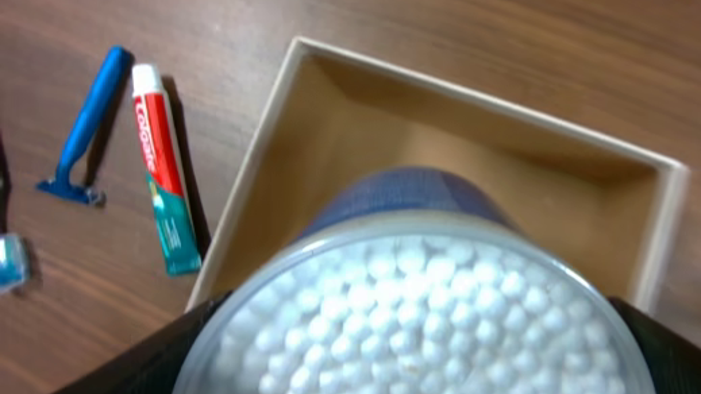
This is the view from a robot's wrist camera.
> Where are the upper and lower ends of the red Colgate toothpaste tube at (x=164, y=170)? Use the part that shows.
(x=146, y=64) and (x=182, y=274)
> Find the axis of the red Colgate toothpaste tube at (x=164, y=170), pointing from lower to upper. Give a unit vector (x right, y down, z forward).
(-0.21, -0.98, 0.02)
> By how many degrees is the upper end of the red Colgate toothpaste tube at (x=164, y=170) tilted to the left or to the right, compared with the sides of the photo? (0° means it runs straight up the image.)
10° to the left.
